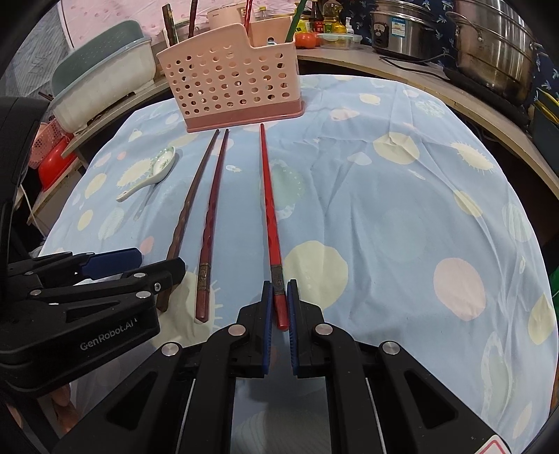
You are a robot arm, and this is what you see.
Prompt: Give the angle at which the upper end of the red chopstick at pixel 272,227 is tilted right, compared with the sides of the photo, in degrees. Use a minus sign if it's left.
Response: -6

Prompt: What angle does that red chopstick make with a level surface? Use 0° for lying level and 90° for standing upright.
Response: 2 degrees.

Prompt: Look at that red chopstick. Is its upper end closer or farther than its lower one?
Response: Farther.

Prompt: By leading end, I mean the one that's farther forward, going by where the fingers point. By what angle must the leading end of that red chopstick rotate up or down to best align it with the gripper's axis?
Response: Turn it 38 degrees down.

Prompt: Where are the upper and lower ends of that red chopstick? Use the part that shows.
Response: 261,123 and 283,330

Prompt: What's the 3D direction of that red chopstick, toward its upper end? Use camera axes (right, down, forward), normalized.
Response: [-0.10, -0.77, 0.63]

